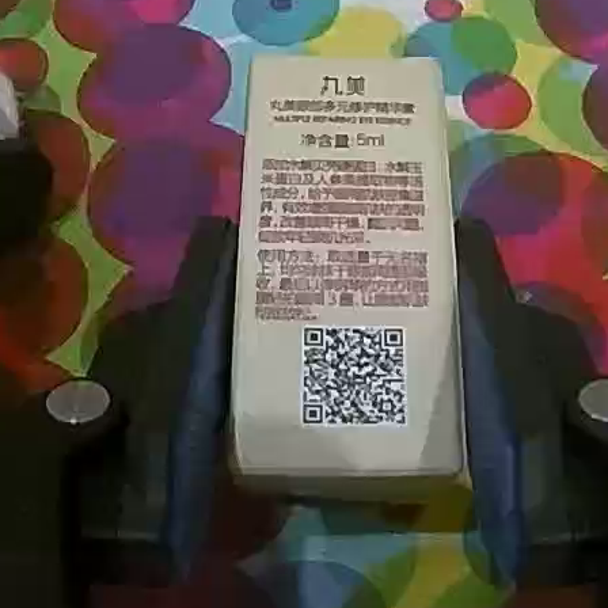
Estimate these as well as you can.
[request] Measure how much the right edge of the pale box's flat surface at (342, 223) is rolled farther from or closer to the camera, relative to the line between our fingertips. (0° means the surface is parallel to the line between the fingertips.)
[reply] Closer to the camera by 2°.
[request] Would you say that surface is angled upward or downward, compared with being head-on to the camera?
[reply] Upward.
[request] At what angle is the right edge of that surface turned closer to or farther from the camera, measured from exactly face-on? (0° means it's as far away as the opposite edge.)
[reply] Closer to the camera by 1°.
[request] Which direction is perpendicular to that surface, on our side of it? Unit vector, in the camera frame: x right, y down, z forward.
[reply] (-0.06, -0.32, -0.94)
